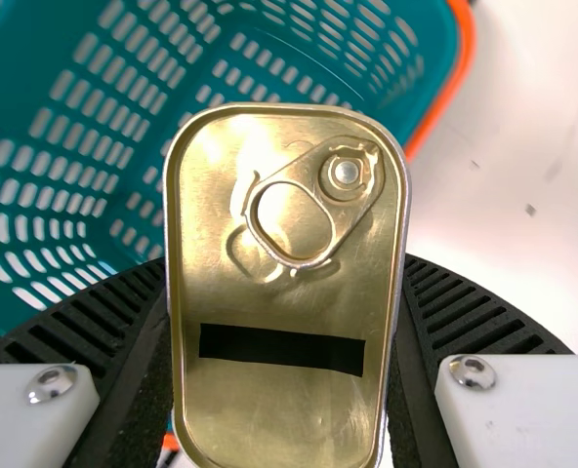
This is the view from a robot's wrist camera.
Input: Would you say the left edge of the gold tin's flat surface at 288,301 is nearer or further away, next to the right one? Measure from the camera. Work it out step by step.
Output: Normal (right, down, forward): x=-0.14, y=0.14, z=-0.98
Result: further away
